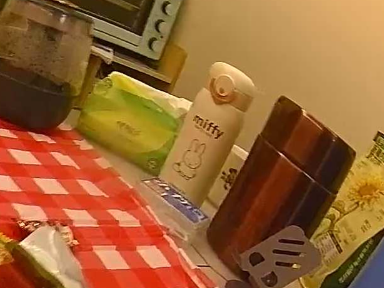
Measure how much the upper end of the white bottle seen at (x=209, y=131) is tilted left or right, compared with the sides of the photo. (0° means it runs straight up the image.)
Right by 25°

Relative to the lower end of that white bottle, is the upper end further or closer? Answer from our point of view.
Closer

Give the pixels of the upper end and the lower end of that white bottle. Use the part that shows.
(x=237, y=68) and (x=179, y=193)

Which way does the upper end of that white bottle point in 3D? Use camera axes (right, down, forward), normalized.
x=0.46, y=-0.86, z=-0.21

